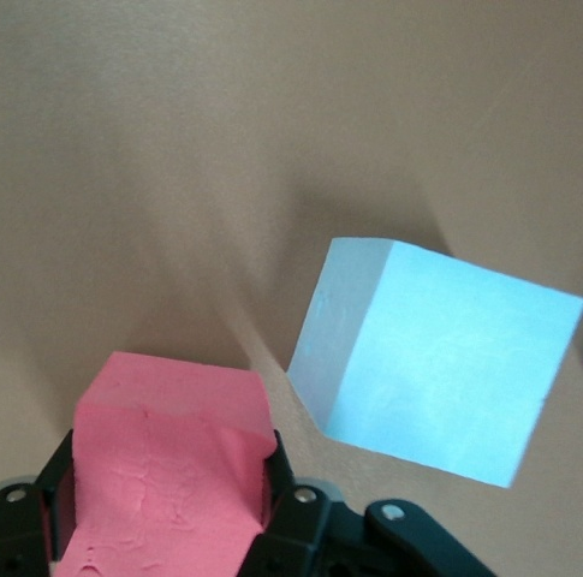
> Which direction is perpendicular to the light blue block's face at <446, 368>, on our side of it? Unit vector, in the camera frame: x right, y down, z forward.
[0.18, 0.14, -0.97]
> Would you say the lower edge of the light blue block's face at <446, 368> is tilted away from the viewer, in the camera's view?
Yep.
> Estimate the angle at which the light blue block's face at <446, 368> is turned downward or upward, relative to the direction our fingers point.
3° down.
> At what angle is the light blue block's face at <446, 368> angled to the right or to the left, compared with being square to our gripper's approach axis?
1° left.
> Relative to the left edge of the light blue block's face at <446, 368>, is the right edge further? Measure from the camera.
Yep.
